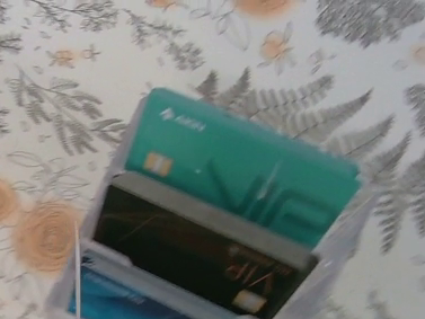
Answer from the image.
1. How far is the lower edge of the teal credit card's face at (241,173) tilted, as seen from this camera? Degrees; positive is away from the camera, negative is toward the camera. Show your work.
Normal (right, down, forward): [-0.14, 0.26, -0.95]
Result: 17
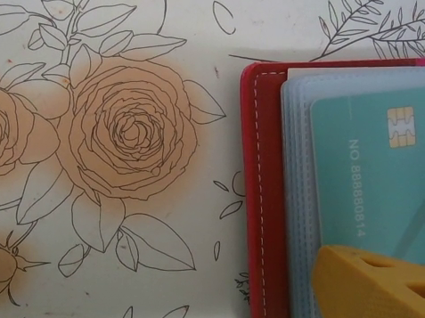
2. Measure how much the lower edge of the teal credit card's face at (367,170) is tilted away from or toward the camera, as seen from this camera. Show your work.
Normal (right, down, forward): [0.33, 0.08, -0.94]
Result: Away by 7°.
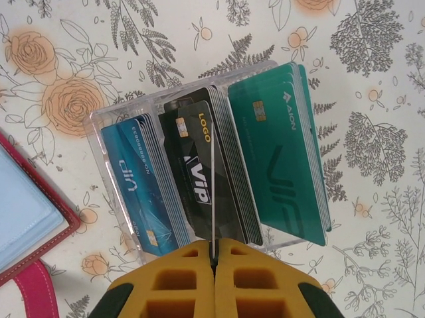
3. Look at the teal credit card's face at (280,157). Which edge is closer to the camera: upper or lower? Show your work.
Normal (right, down, forward): [-0.81, 0.32, -0.49]
Result: Upper.
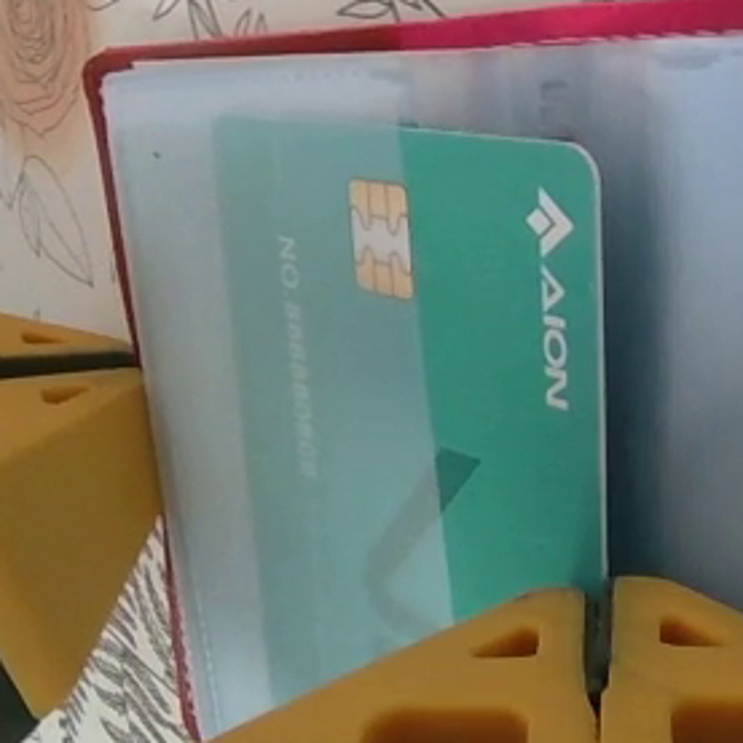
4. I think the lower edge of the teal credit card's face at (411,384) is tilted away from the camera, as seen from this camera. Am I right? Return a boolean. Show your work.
Normal (right, down, forward): [-0.75, 0.29, -0.59]
Result: True
